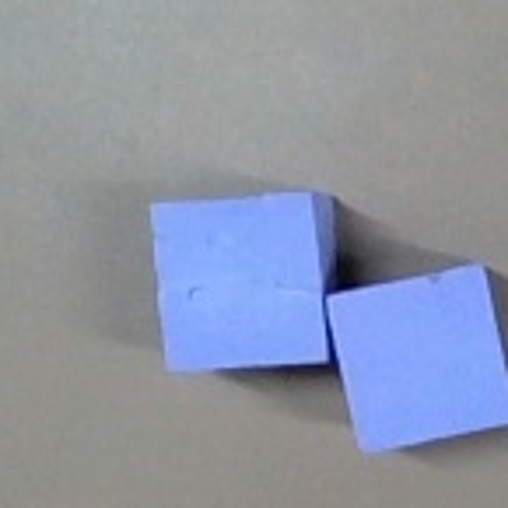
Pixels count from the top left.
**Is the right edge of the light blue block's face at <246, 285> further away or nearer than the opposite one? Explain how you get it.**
Normal (right, down, forward): [-0.14, 0.03, -0.99]
Result: nearer

